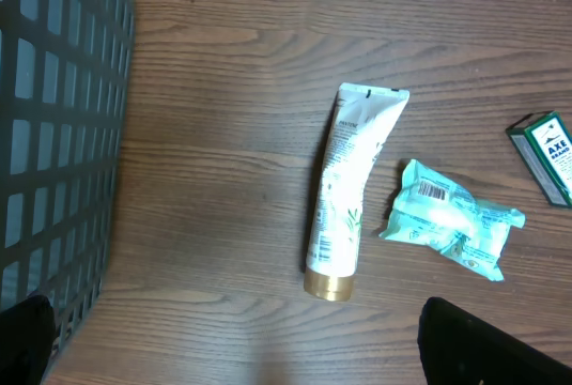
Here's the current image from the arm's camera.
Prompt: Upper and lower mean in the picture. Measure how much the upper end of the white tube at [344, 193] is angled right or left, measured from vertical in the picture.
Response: Right by 11 degrees.

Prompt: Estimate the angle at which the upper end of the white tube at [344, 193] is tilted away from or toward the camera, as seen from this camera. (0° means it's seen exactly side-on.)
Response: Toward by 7 degrees.

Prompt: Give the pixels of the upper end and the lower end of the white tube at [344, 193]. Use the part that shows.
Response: [366, 85] and [323, 298]

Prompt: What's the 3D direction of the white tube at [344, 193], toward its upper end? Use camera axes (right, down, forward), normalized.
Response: (0.17, -0.98, -0.13)

